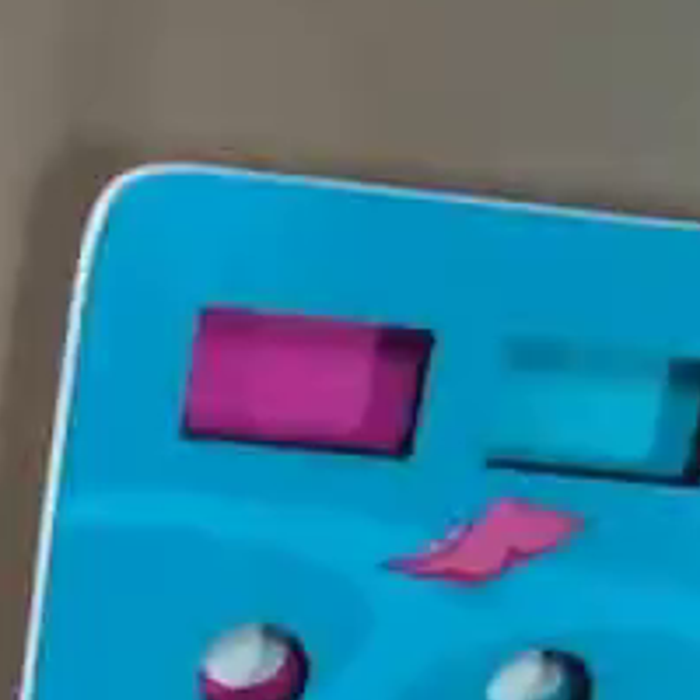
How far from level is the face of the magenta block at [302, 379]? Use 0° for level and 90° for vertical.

0°.

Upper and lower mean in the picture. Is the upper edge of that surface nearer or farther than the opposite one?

Nearer.

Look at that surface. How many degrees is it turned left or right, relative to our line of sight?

16° right.

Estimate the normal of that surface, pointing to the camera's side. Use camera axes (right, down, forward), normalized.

[0.30, 0.20, -0.93]

